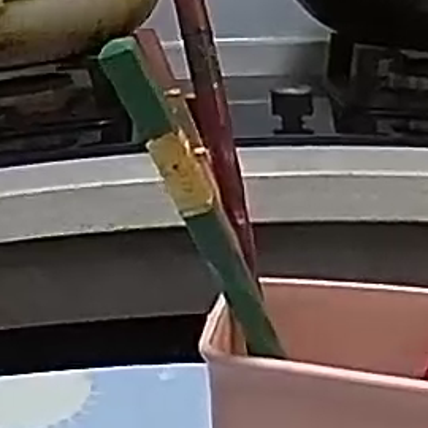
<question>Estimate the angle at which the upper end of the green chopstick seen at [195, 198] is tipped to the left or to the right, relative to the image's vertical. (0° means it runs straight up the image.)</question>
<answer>27° left</answer>
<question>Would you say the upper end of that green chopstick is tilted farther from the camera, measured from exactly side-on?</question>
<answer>no</answer>
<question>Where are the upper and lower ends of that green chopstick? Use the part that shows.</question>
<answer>[111, 40] and [272, 360]</answer>
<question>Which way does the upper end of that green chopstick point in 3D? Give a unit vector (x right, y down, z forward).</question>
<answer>x=-0.36, y=-0.80, z=-0.48</answer>
